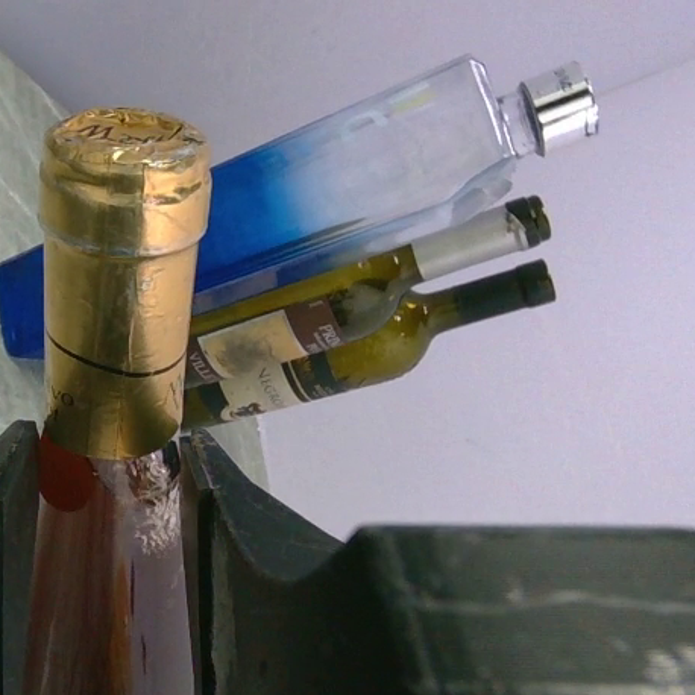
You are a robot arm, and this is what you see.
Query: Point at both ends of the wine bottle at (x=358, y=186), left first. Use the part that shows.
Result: (x=175, y=270) and (x=588, y=79)
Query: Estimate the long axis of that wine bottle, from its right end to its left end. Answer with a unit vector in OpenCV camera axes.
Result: x=-0.93, y=0.35, z=0.16
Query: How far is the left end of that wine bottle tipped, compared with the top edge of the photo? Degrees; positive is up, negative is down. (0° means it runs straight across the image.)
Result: -25
